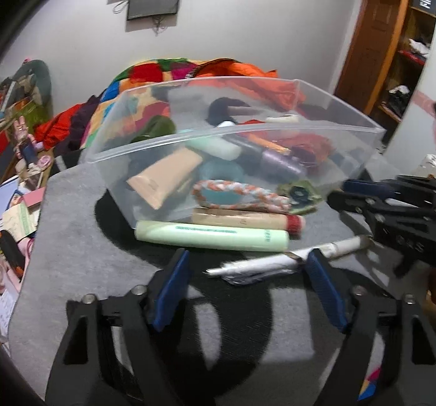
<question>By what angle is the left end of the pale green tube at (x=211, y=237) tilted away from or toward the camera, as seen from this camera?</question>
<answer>6° away</answer>
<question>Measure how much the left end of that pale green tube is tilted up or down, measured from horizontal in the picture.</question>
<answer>5° up</answer>
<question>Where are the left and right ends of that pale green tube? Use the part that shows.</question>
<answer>(x=135, y=228) and (x=288, y=242)</answer>
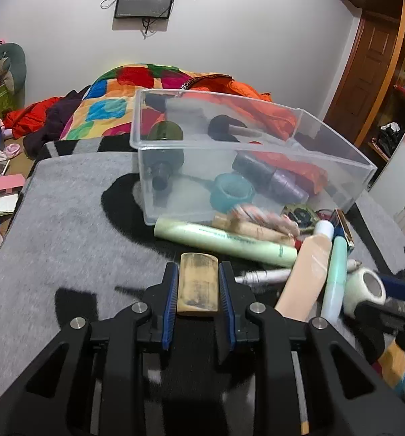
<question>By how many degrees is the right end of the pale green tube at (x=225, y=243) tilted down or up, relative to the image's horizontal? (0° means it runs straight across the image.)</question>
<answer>14° down</answer>
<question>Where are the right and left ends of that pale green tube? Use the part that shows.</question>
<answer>(x=295, y=259) and (x=155, y=225)</answer>
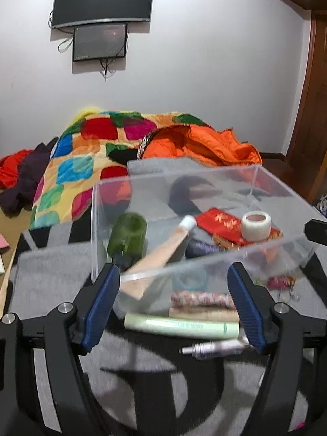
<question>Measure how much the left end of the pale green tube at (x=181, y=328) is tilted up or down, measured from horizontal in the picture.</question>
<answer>6° up</answer>
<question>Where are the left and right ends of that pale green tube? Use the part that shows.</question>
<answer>(x=124, y=320) and (x=239, y=331)</answer>
